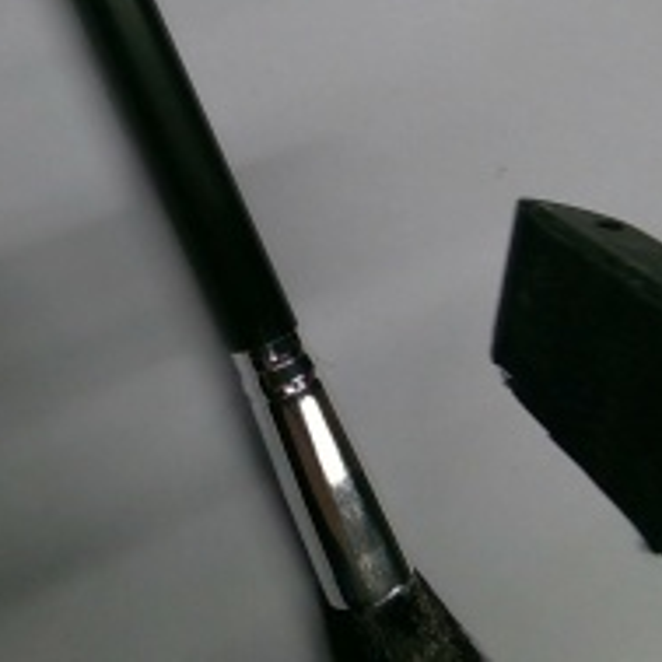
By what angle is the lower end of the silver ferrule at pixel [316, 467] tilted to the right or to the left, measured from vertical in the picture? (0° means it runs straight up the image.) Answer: Right by 23 deg
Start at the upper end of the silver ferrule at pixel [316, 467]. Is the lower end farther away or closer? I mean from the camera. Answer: Farther away
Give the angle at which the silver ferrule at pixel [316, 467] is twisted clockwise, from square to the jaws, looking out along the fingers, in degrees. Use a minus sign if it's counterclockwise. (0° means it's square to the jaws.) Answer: -24
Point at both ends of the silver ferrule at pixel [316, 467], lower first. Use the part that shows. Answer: [373, 604] and [265, 343]
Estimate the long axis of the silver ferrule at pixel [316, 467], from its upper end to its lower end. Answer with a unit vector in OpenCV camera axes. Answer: [0.35, 0.90, 0.24]
